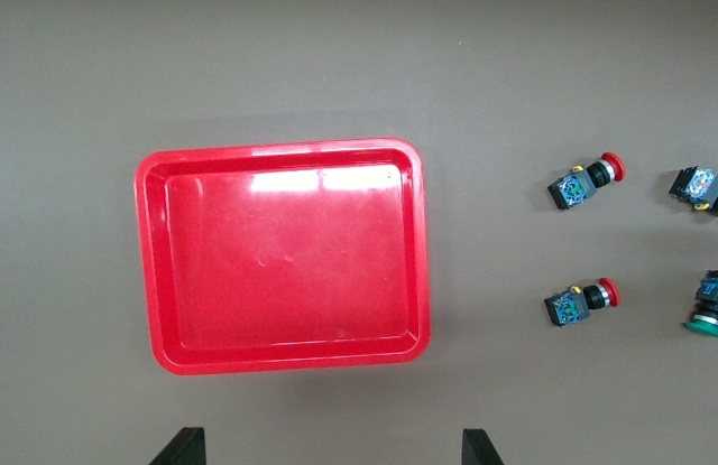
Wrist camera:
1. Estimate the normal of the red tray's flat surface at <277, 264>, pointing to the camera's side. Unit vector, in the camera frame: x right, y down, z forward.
x=0.01, y=0.01, z=-1.00
